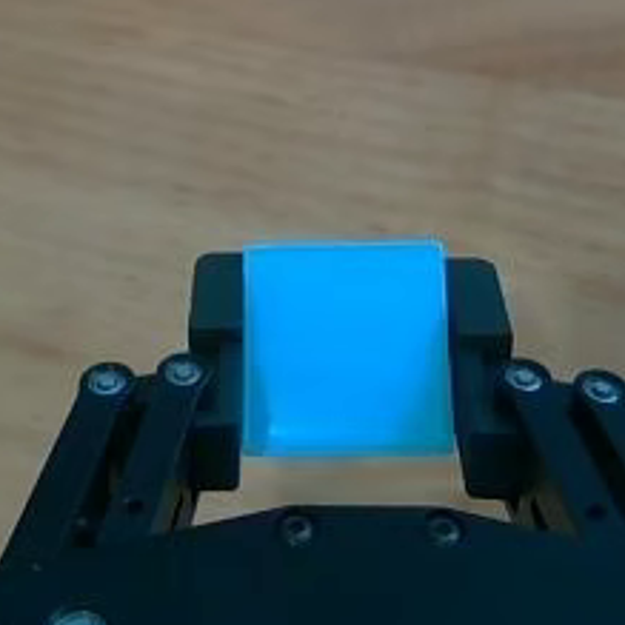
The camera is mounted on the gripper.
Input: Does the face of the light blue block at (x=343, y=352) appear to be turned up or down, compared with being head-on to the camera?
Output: Up.
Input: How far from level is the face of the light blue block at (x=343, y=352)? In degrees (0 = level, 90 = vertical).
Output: 9°.
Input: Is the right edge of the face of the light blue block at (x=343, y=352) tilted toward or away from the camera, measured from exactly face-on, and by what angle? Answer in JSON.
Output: {"direction": "toward", "degrees": 3}
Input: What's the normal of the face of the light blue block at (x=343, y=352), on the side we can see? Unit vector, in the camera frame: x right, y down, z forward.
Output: [-0.09, -0.19, -0.98]
